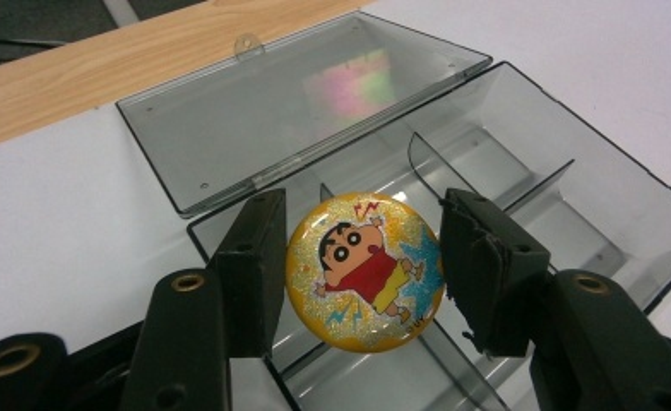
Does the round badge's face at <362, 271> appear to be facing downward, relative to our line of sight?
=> No
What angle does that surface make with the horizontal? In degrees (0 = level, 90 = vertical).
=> 10°
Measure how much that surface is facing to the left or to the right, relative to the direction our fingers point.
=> To the left by 2°
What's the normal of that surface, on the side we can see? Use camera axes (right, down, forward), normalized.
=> x=-0.02, y=-0.37, z=-0.93
